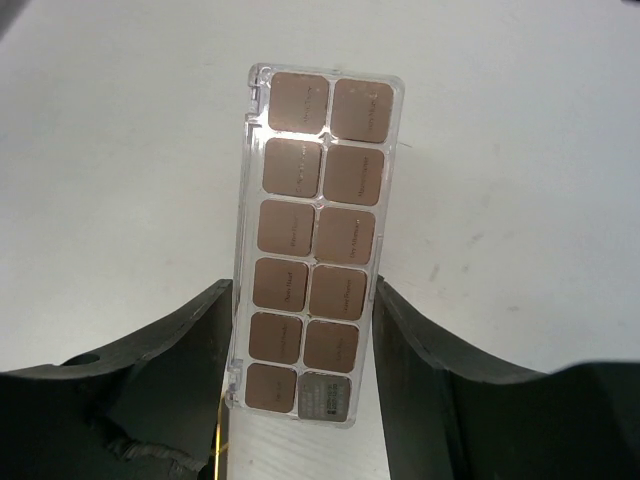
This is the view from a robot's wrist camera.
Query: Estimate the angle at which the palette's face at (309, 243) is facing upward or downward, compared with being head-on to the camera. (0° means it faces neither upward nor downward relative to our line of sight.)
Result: 10 degrees down
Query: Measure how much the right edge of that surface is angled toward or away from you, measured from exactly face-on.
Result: 5 degrees toward
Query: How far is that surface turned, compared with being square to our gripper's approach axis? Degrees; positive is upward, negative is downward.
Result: 40
